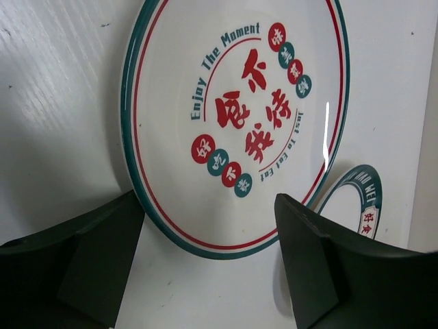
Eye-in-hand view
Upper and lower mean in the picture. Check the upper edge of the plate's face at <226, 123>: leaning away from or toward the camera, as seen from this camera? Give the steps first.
Normal (right, down, forward): [0.65, 0.23, -0.73]
Result: toward the camera

